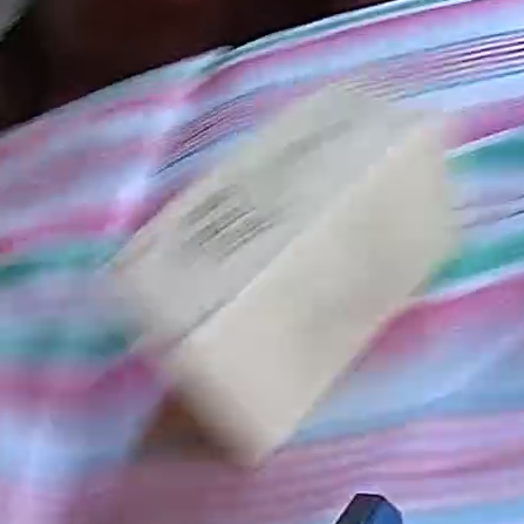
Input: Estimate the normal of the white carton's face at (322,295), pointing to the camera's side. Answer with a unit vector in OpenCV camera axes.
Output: (0.56, 0.37, -0.74)
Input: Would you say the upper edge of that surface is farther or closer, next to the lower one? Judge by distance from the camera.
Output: Closer
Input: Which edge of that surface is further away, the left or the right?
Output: Right
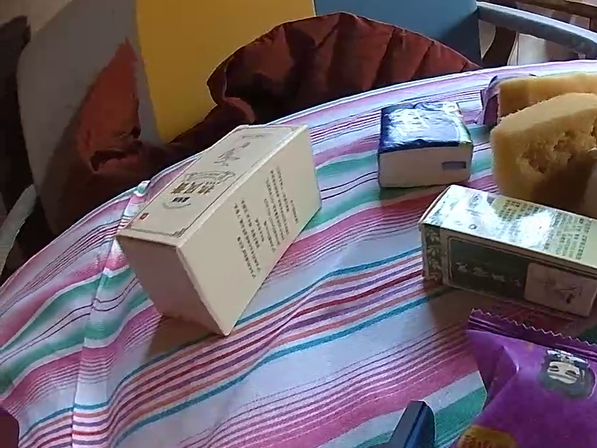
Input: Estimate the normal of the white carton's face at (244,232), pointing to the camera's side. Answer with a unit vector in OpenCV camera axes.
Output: (0.82, 0.12, -0.56)
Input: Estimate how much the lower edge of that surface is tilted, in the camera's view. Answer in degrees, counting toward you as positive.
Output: -10
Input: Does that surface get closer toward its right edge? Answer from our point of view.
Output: No
